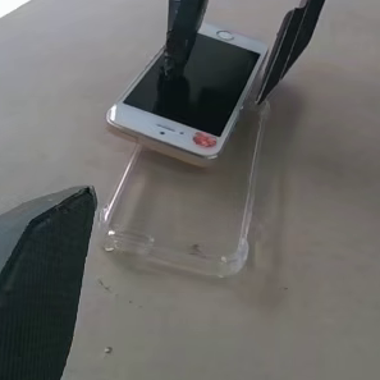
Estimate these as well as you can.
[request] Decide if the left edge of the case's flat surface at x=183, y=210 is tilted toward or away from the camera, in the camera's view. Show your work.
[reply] Normal (right, down, forward): (0.14, -0.70, -0.70)
Result: Toward the camera.
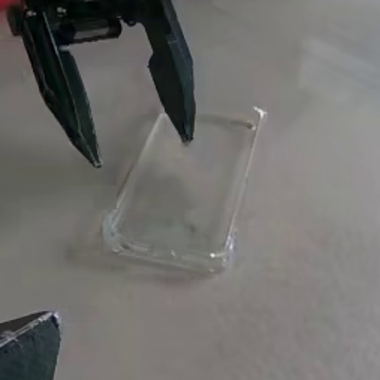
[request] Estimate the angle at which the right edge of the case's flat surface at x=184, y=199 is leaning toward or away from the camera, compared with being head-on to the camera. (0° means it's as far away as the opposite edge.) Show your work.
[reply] Normal (right, down, forward): (0.01, -0.73, -0.68)
Result: 0°.
